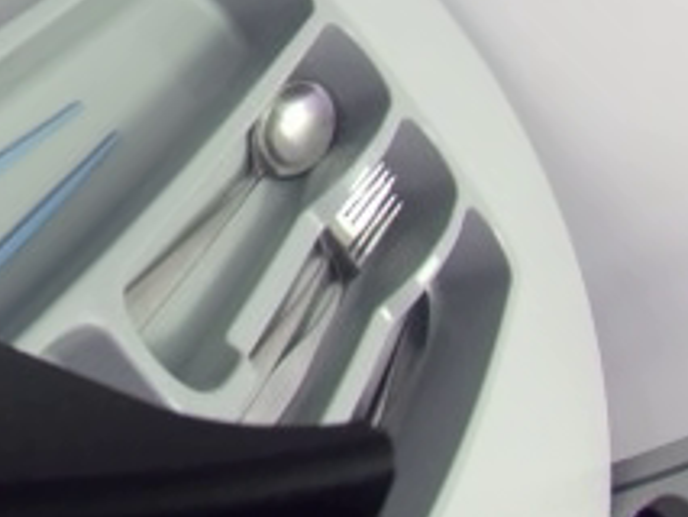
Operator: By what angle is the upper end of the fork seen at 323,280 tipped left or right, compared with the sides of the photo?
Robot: 34 deg right
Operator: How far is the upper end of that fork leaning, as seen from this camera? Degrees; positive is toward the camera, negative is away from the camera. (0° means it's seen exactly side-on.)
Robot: -46
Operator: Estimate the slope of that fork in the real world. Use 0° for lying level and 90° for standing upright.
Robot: 4 deg
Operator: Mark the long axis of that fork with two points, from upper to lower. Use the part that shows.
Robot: 392,169 and 247,386
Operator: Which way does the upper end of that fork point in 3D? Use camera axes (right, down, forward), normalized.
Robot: (0.39, -0.57, 0.72)
